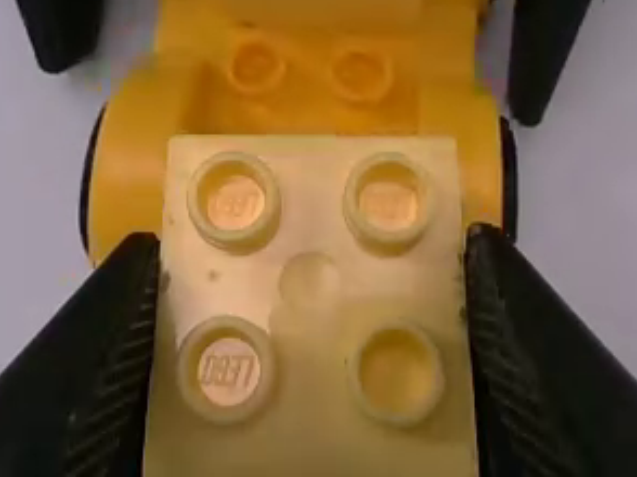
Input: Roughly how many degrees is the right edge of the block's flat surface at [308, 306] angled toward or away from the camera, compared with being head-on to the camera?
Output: 3° toward
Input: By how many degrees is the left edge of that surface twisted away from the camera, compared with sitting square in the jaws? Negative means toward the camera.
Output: 2
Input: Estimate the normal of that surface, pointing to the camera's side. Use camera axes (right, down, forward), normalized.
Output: x=-0.03, y=-0.19, z=-0.98
